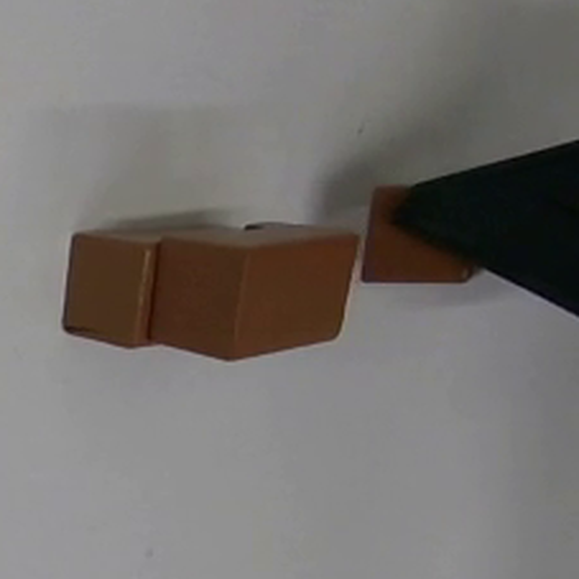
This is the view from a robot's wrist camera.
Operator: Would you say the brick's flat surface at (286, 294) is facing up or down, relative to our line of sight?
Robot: Down
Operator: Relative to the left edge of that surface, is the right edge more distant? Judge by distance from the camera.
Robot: Yes
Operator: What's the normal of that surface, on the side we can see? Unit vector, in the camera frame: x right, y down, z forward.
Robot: [0.78, 0.19, -0.59]
